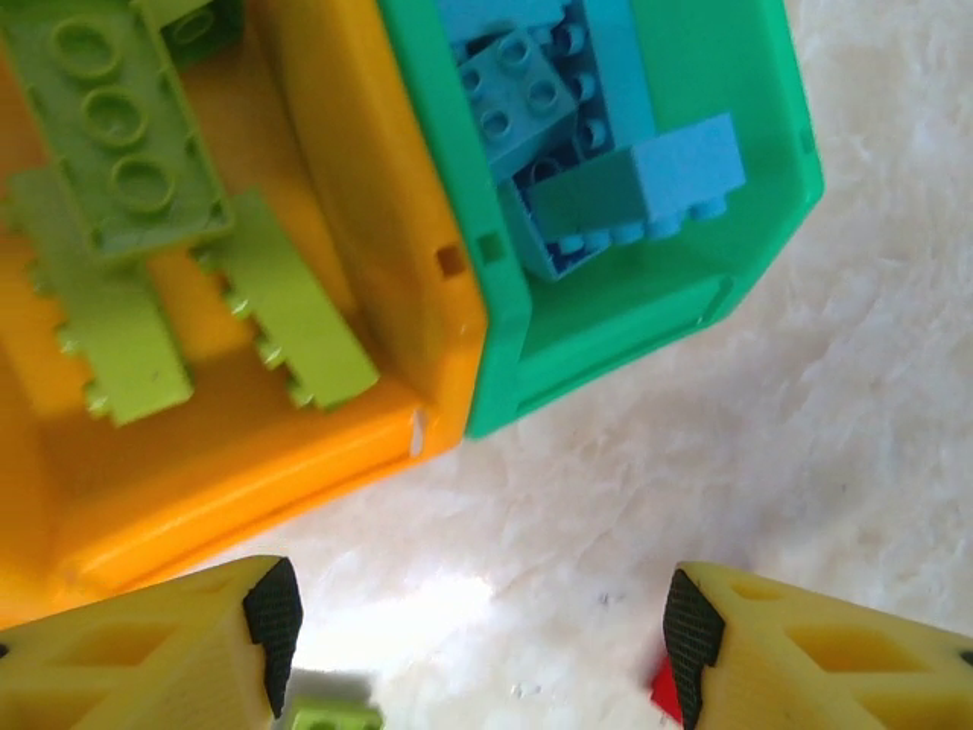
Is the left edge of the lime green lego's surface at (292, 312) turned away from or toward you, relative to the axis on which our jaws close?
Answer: toward me
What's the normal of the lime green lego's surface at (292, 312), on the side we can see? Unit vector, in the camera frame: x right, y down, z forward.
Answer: [0.39, 0.06, -0.92]
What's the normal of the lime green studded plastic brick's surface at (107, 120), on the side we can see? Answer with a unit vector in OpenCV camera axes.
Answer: [0.45, -0.06, -0.89]
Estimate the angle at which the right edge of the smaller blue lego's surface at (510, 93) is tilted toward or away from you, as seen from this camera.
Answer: 4 degrees away from me
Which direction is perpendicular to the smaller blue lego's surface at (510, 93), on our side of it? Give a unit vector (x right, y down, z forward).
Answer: [0.02, -0.06, -1.00]
